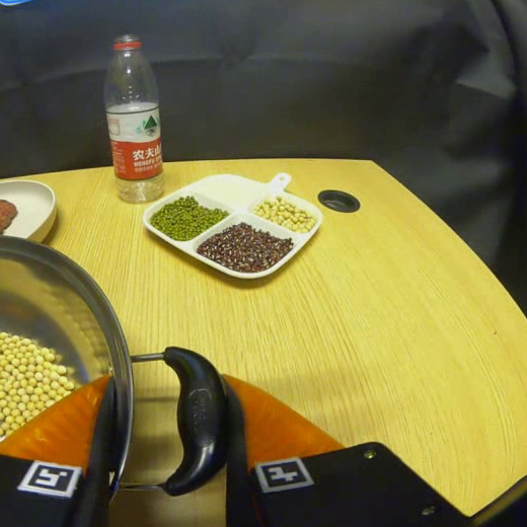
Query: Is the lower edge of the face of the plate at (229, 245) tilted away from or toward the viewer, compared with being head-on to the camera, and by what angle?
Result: toward the viewer by 49 degrees
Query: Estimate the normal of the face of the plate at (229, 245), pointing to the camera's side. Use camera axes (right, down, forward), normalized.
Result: (0.10, -0.71, -0.70)
